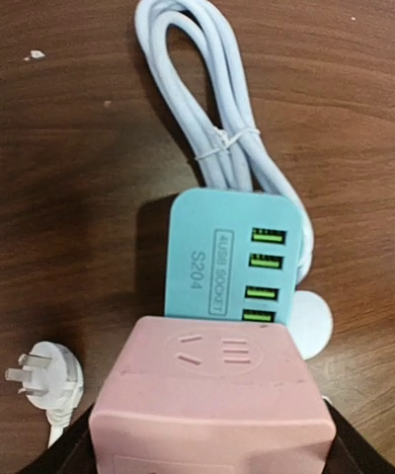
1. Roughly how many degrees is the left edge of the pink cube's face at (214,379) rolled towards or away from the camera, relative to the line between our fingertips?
towards the camera by 4 degrees
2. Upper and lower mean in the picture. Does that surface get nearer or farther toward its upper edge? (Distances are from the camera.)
farther
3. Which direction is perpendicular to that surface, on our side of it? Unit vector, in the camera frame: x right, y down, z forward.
x=0.06, y=-0.98, z=-0.17
